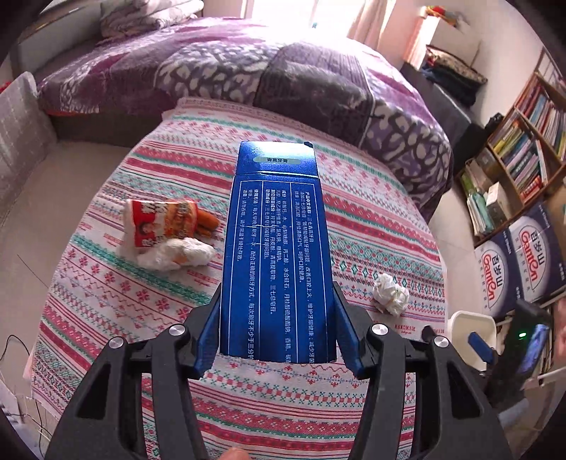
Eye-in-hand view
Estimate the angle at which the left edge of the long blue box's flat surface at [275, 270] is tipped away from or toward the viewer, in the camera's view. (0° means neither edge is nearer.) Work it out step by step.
Normal (right, down, forward): [0.07, -0.42, -0.91]
Result: toward by 2°

